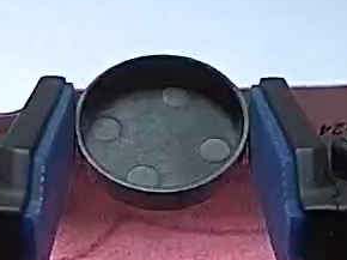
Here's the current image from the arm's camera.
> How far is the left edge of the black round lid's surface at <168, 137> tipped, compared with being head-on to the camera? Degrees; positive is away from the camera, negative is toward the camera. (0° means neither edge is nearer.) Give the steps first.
Normal (right, down, forward): x=-0.01, y=-0.61, z=-0.79
Result: 1
